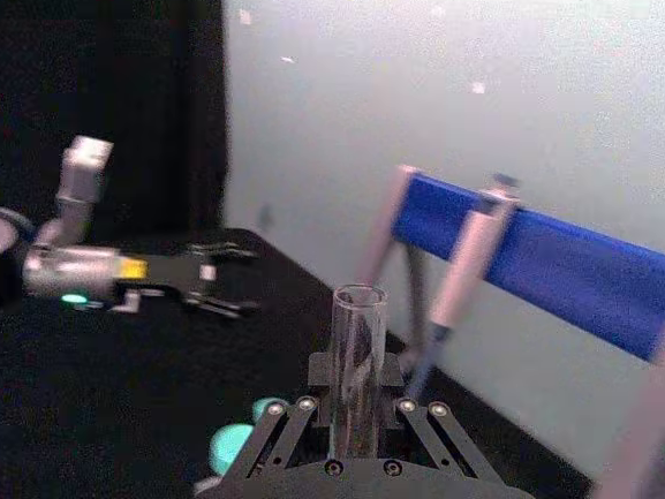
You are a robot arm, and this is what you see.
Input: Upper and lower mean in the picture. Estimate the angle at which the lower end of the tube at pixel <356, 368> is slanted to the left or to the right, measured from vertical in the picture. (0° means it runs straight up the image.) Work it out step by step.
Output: Ends: lower <354, 459>; upper <359, 285>
Result: Left by 2 degrees
